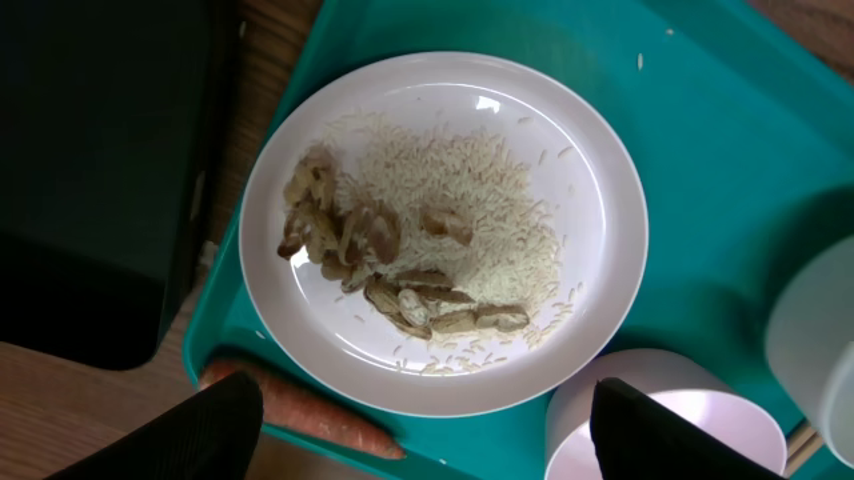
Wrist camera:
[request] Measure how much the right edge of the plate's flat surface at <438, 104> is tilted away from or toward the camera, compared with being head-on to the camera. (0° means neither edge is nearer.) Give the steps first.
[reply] Normal (right, down, forward): (0.01, 0.42, -0.91)
Result: Away by 2 degrees
